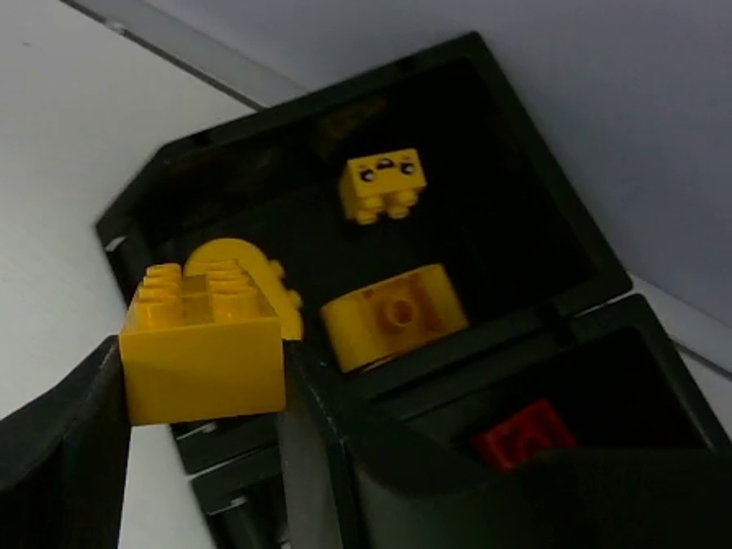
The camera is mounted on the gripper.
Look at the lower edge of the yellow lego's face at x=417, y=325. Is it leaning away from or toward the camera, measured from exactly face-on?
Toward.
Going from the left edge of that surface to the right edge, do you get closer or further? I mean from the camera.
Further.
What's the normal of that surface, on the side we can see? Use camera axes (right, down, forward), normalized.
x=0.20, y=-0.31, z=-0.93
